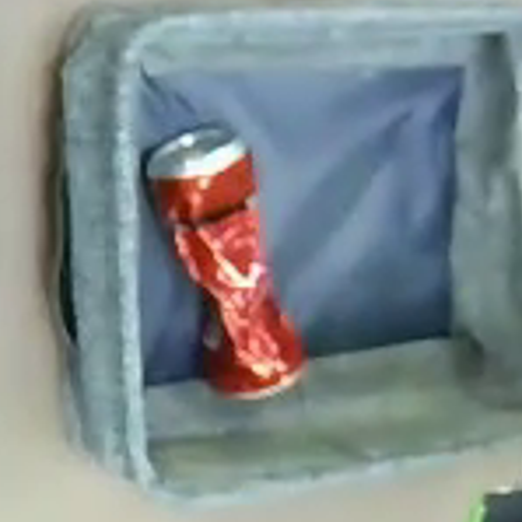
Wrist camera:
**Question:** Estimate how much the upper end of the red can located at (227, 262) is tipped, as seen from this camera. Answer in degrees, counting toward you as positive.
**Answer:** 22

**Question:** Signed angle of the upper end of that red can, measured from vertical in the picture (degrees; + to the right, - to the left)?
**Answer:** -16

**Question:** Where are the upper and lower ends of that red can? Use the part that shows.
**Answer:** (187, 129) and (263, 397)

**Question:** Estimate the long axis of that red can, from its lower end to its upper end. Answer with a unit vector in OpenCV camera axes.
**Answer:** [-0.25, -0.89, -0.37]

